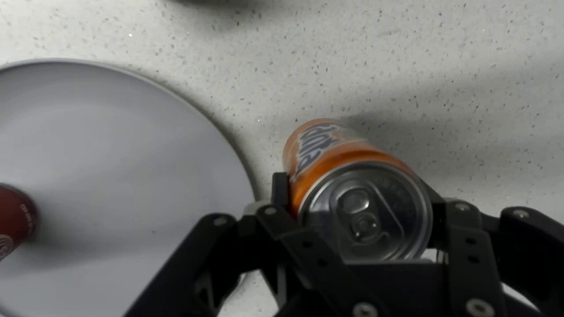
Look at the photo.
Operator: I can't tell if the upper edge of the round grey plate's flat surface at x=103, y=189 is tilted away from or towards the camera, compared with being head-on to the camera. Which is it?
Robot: Towards.
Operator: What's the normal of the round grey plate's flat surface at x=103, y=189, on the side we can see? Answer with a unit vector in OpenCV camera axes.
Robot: x=0.07, y=0.36, z=-0.93
